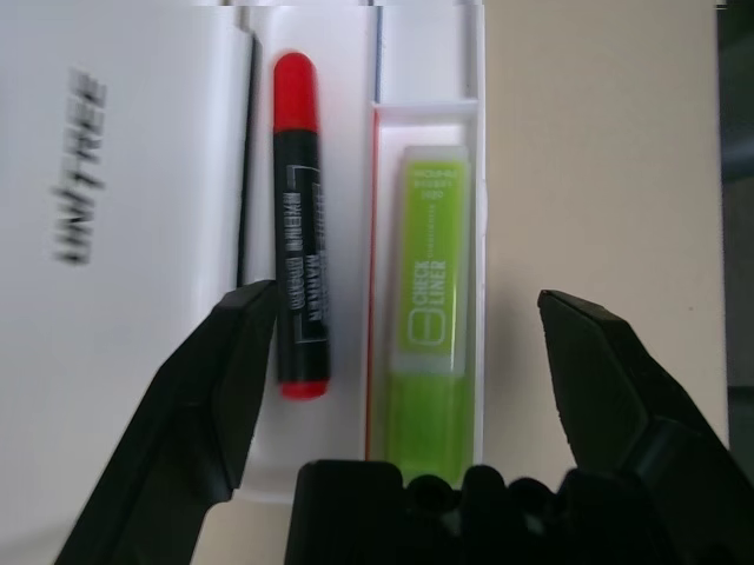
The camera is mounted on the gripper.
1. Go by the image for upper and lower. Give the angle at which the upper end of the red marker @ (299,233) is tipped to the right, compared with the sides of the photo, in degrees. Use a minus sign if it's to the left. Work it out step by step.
Ends: upper (294,53); lower (306,399)
Result: -2
